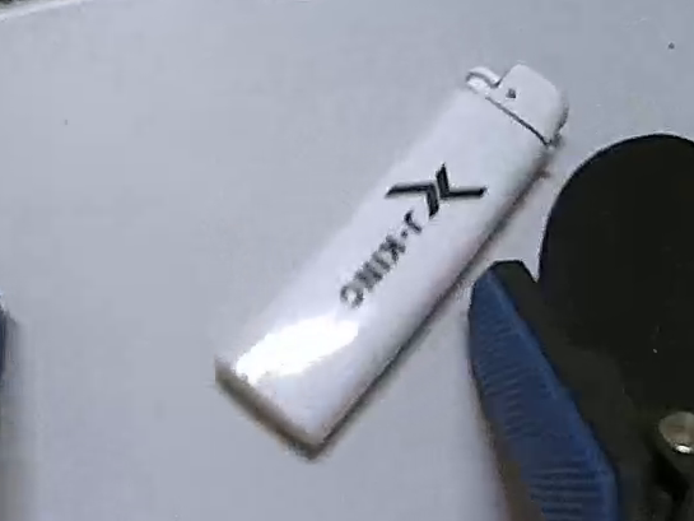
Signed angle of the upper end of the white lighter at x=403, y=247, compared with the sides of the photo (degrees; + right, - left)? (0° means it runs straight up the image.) 39
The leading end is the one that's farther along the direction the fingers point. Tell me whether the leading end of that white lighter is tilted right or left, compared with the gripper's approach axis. right
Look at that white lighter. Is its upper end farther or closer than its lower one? farther
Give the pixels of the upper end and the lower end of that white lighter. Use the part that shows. x=537, y=71 and x=259, y=414
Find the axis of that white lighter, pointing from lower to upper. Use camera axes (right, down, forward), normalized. (0.62, -0.72, 0.31)
